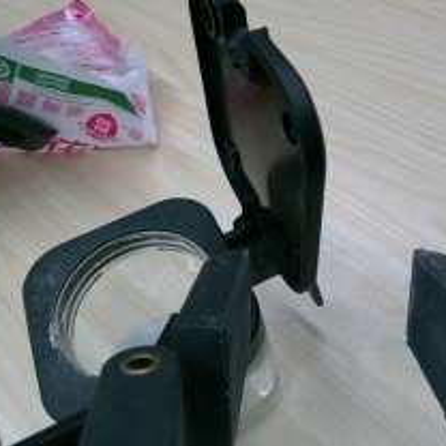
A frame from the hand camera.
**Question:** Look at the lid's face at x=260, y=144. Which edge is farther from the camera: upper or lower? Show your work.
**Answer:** Normal (right, down, forward): [-0.93, 0.35, -0.12]
Result: lower

